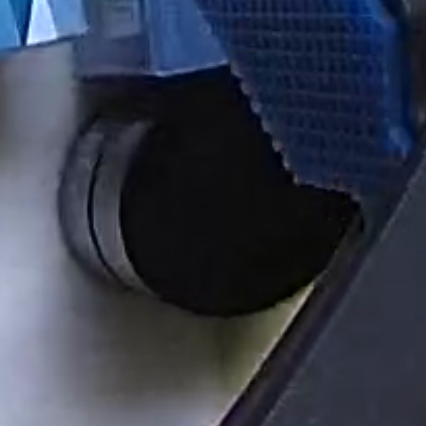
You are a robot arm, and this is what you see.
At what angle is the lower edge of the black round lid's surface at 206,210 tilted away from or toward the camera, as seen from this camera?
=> 8° away from the camera
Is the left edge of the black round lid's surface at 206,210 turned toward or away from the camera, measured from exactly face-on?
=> toward the camera
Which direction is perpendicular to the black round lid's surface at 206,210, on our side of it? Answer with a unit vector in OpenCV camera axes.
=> x=0.35, y=0.14, z=-0.93
